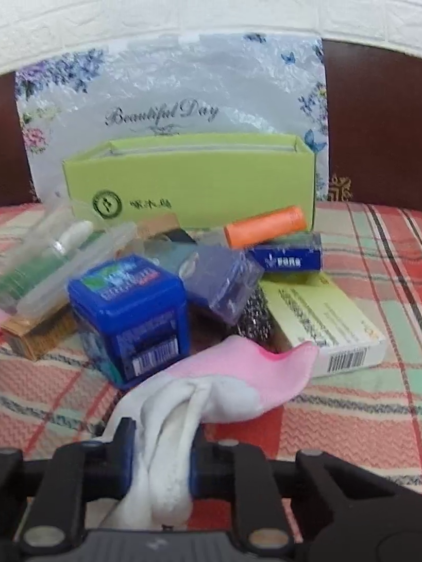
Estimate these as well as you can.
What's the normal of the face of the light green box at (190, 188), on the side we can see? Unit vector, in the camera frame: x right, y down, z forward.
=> x=-0.11, y=0.50, z=-0.86
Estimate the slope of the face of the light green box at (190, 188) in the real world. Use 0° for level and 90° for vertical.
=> 88°
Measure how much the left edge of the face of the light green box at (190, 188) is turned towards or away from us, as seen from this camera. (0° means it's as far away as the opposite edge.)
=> 9° away
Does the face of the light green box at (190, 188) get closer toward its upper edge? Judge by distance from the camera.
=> yes
